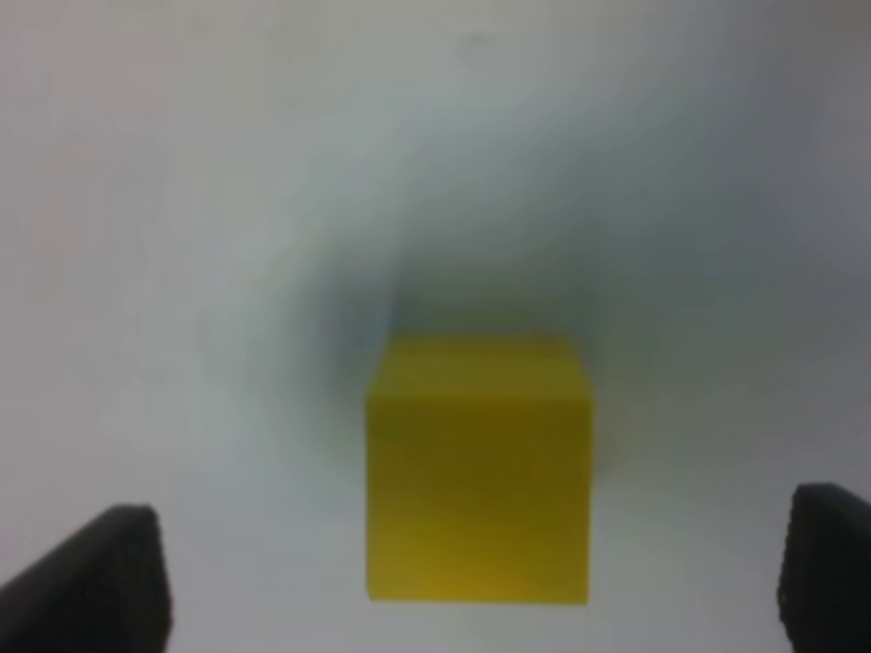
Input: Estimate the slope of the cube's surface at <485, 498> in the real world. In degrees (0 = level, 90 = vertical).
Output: 3 deg
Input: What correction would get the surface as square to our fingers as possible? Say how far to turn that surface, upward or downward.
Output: turn it 13 deg downward
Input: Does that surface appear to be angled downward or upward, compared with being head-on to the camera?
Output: downward
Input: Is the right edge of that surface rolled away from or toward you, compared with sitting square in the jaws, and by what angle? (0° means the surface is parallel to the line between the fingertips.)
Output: 3 deg toward me
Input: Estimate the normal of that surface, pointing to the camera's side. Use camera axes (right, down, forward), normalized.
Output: x=-0.03, y=0.17, z=-0.99
